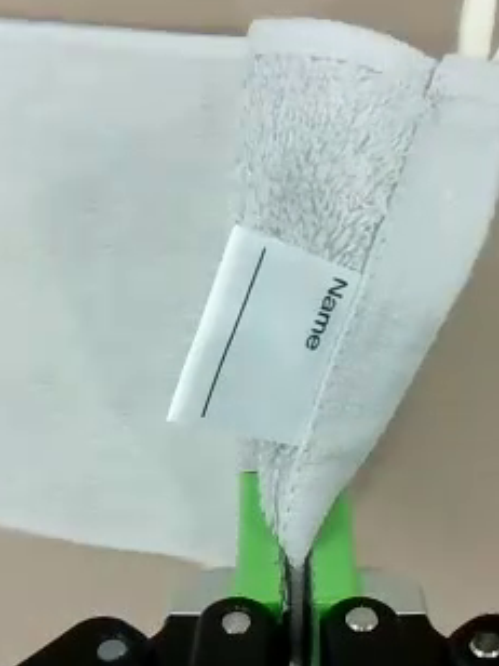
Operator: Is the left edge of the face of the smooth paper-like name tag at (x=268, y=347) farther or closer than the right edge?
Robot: farther
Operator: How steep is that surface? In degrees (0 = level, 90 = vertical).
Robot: 8 deg
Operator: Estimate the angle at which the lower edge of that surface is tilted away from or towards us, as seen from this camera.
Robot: away by 12 deg
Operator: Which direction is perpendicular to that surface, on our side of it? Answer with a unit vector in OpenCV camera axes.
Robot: x=-0.18, y=0.18, z=-0.97
